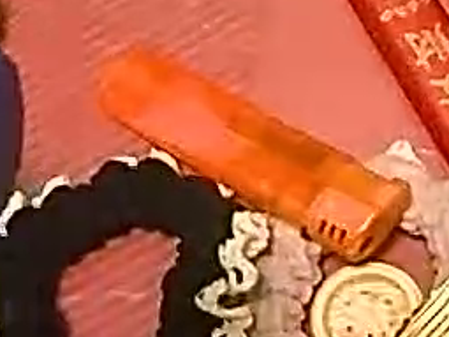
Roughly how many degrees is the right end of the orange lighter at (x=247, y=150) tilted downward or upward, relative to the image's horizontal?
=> Down by 32°
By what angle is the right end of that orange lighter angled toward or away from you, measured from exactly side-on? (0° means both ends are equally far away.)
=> Toward by 30°
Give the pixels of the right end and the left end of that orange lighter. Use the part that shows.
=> (x=391, y=235) and (x=105, y=60)
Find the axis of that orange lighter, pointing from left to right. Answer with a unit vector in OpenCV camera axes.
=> [0.73, 0.48, -0.49]
